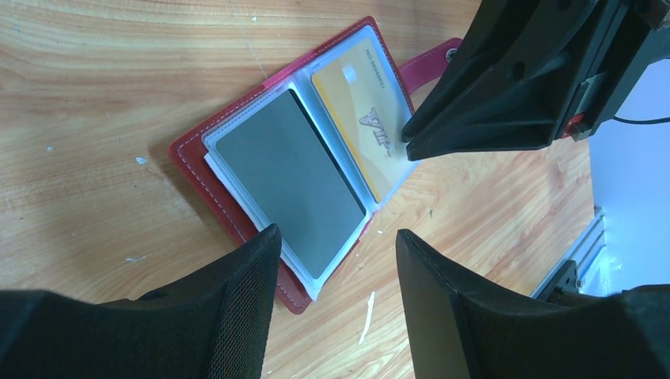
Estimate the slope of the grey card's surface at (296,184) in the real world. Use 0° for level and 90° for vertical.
3°

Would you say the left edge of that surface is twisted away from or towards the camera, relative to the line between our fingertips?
Towards the camera

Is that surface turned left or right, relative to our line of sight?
Right

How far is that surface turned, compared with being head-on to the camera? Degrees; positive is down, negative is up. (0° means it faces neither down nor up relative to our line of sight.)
-4

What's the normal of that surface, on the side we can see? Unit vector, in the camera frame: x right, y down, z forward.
x=0.66, y=-0.05, z=-0.75

